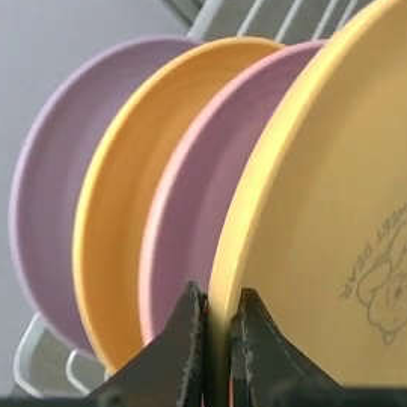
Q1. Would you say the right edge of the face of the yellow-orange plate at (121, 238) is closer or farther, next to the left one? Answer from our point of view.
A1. Farther

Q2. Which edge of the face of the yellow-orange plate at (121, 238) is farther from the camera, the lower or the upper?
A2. Lower

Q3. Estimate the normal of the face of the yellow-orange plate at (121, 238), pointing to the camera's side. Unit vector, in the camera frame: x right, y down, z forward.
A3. x=0.66, y=0.09, z=-0.75

